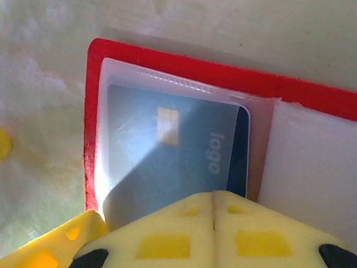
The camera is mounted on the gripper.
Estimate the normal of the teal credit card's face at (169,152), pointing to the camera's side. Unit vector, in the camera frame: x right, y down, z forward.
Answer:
(-0.62, 0.22, -0.75)
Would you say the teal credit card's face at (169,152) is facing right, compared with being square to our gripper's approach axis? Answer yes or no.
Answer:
No
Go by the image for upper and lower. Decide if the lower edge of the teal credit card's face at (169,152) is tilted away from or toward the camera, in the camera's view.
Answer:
Away from the camera
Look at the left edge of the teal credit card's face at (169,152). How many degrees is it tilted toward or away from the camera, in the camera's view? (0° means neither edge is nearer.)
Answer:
Away from the camera by 41°
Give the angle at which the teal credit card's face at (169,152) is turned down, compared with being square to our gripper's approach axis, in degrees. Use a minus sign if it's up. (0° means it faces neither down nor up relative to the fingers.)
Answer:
-20
